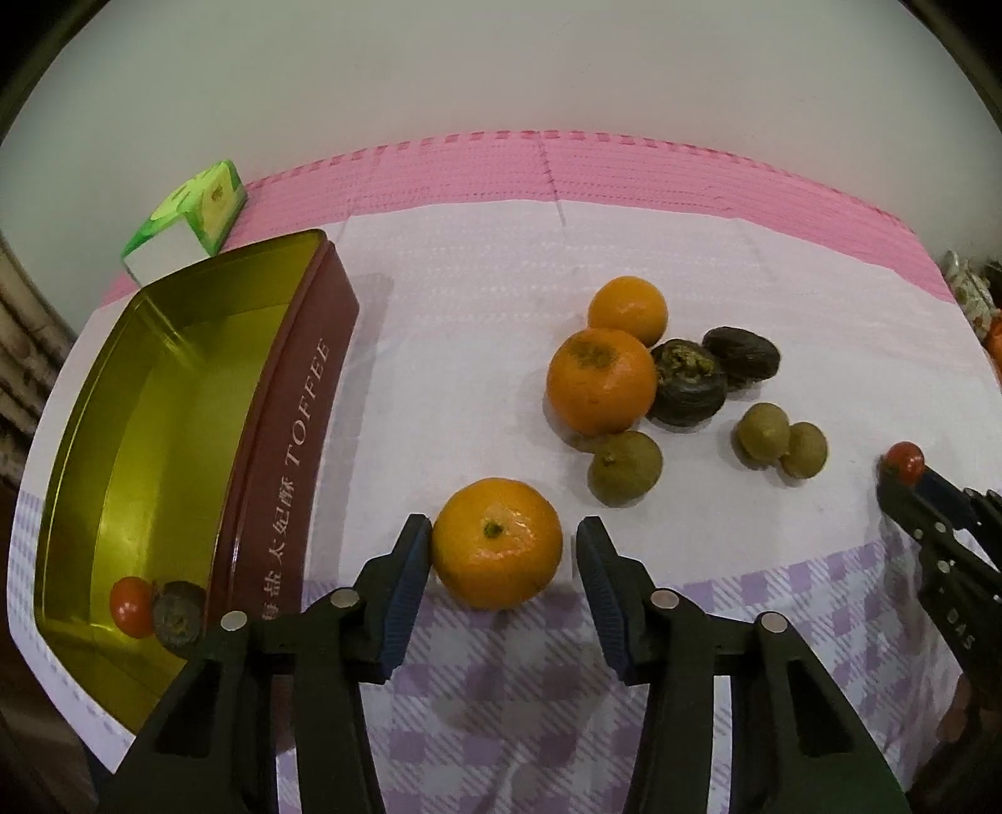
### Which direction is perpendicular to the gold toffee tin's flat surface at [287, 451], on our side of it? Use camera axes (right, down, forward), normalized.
(1.00, -0.03, -0.05)

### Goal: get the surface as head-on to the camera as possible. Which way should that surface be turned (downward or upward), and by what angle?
turn it downward by 1 degree

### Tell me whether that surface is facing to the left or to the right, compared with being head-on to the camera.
to the right

